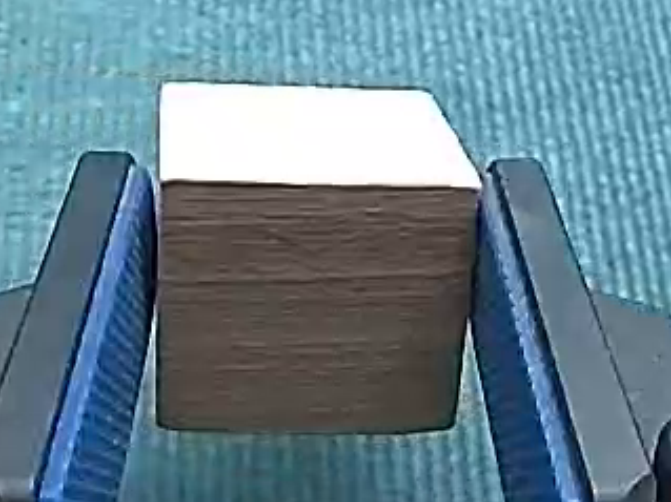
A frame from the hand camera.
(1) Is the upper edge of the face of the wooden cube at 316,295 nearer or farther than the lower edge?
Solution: Nearer
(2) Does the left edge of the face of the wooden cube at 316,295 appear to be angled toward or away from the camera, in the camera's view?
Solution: Toward
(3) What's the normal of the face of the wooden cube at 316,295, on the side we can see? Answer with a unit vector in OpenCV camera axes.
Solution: [0.15, 0.46, -0.88]
